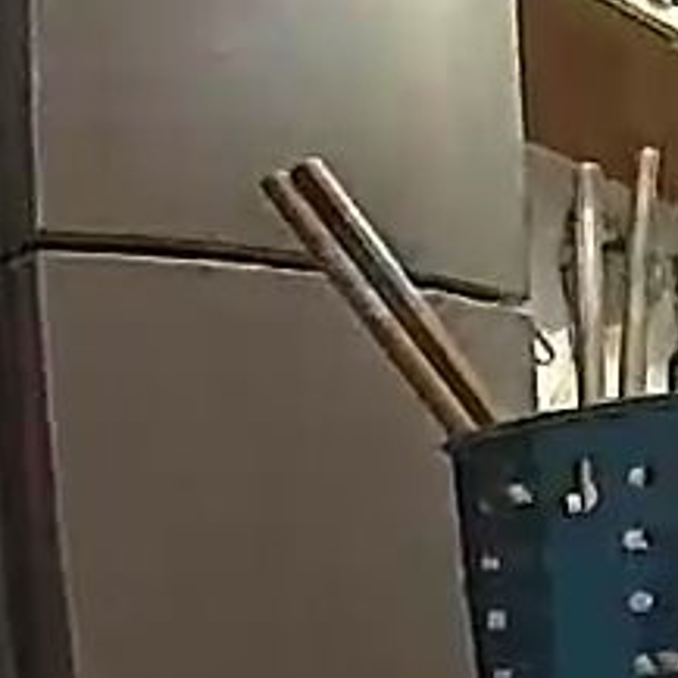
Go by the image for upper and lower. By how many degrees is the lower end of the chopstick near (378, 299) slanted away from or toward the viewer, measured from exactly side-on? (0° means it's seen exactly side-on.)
13° toward.
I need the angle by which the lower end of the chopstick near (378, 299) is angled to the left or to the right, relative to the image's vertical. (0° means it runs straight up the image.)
38° right.
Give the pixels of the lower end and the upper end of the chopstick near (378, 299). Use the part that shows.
(483, 432) and (273, 168)
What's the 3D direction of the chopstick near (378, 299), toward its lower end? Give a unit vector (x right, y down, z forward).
(0.59, 0.78, -0.22)
